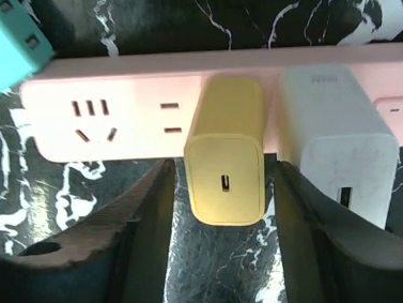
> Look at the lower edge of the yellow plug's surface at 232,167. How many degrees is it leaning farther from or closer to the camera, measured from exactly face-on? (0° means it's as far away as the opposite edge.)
36 degrees farther from the camera.
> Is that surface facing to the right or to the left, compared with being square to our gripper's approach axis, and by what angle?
2 degrees to the left.
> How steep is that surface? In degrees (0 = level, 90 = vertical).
3 degrees.
